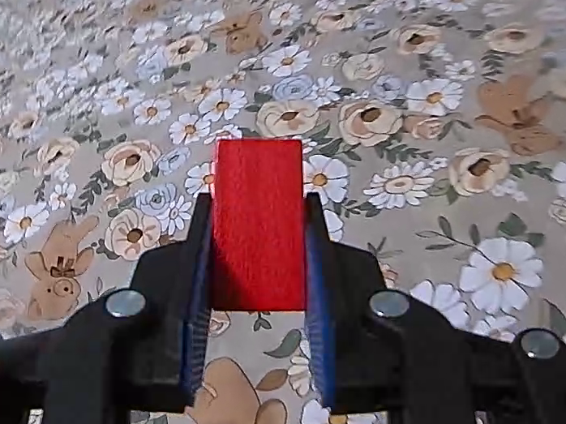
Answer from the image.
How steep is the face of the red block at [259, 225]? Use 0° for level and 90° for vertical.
34 degrees
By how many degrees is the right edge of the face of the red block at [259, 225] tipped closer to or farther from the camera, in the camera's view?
0 degrees
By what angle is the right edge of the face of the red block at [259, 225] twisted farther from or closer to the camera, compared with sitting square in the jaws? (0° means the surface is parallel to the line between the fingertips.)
1 degree closer to the camera
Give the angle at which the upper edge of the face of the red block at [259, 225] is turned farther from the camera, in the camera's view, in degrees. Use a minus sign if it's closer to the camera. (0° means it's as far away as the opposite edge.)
8
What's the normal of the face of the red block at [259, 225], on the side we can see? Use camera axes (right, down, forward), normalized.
(0.04, -0.16, -0.99)
